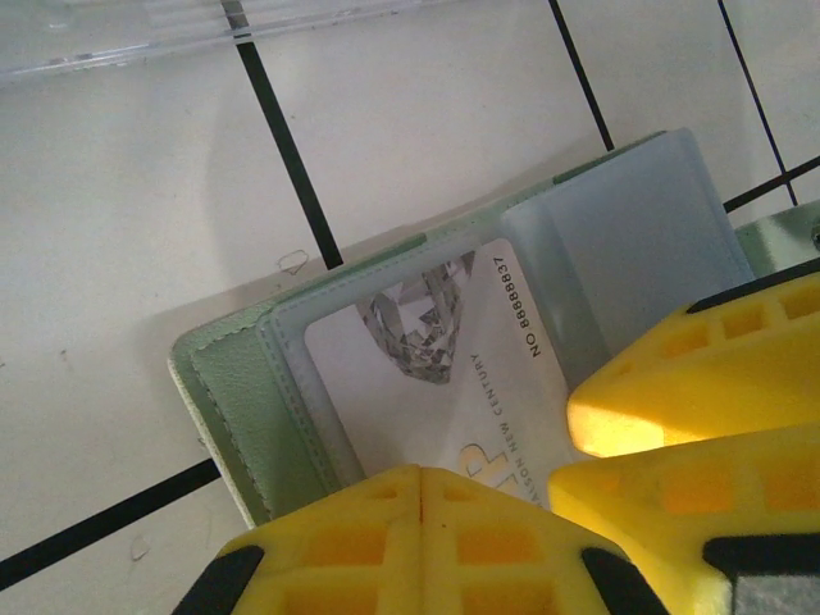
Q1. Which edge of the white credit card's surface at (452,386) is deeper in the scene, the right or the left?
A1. Right.

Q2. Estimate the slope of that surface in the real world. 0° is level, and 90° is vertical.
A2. 3°.

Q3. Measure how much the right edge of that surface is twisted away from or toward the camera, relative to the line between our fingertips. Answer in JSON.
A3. {"direction": "away", "degrees": 26}

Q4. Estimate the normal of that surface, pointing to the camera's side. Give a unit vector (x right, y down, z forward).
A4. [0.44, -0.18, -0.88]

